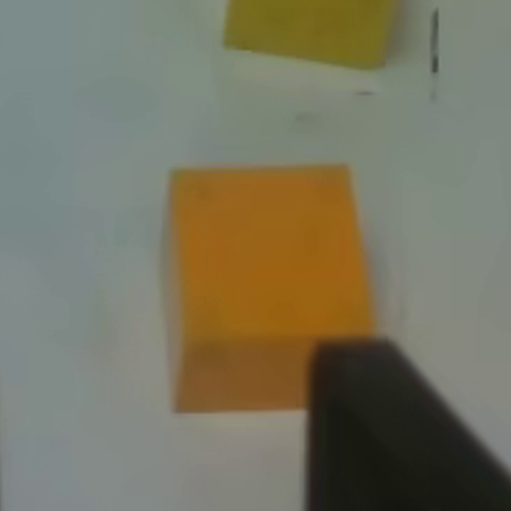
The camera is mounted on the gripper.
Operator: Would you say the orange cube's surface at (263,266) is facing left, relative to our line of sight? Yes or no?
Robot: No.
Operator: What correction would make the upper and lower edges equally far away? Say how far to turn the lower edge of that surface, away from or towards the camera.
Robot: Turn it away from the camera by 27°.
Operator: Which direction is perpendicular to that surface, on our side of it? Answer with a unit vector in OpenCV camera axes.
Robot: x=0.14, y=-0.45, z=-0.88
